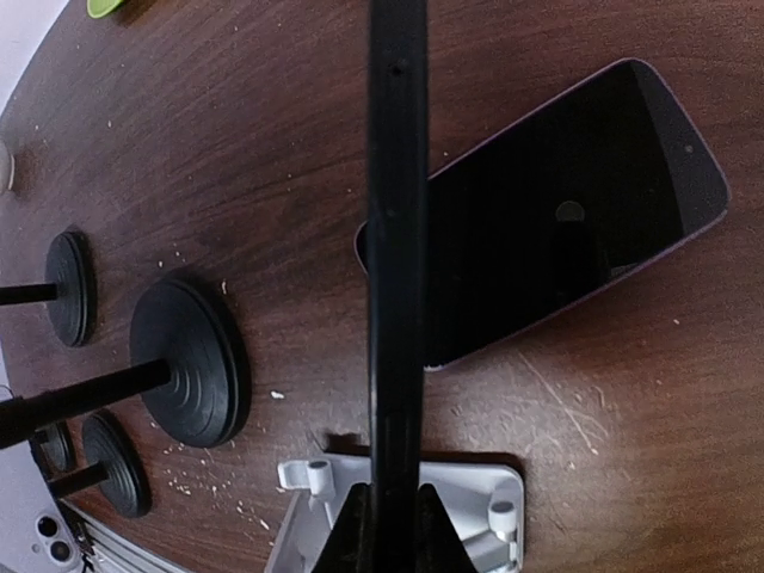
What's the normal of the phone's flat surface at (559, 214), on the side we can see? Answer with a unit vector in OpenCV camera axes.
x=-0.43, y=0.10, z=-0.90

